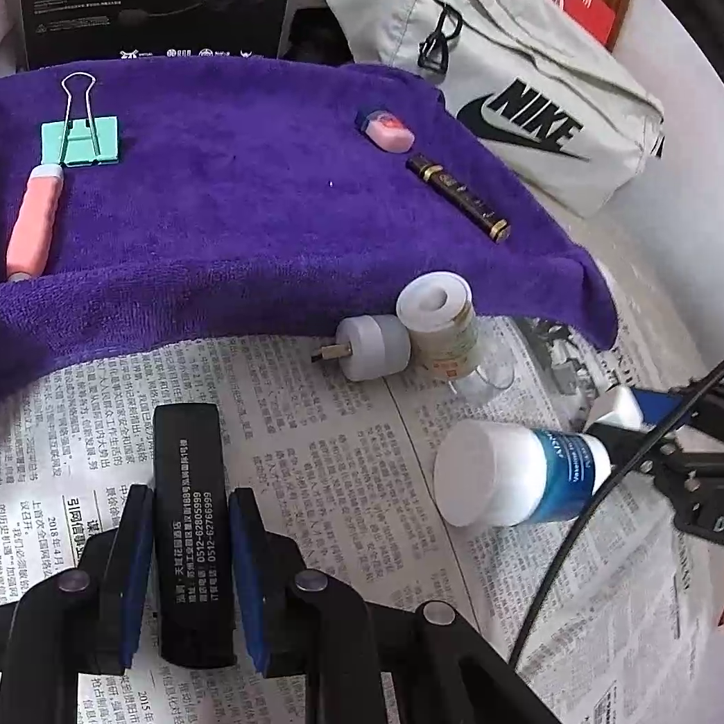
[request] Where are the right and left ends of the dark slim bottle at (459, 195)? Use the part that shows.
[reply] (506, 238) and (409, 156)
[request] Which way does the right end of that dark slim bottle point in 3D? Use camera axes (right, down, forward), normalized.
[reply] x=0.67, y=0.73, z=-0.13
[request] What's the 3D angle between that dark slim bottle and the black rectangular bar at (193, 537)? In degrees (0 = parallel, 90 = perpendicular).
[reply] 34 degrees.
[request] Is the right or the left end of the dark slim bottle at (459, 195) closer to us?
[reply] The right end.
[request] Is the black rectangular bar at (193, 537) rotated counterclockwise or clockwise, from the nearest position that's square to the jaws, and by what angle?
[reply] Counterclockwise by 3 degrees.
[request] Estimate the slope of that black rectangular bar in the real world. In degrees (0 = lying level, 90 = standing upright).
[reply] 3 degrees.
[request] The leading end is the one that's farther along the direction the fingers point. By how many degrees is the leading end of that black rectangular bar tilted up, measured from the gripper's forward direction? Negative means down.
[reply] 46
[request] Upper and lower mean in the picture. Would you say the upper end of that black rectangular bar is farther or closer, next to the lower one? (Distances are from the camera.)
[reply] Farther.
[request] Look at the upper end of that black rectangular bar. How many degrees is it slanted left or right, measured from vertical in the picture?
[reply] Left by 2 degrees.
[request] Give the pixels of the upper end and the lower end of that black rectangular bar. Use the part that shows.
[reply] (188, 403) and (198, 669)
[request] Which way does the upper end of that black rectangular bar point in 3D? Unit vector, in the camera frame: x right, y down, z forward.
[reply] x=-0.23, y=-0.84, z=0.48
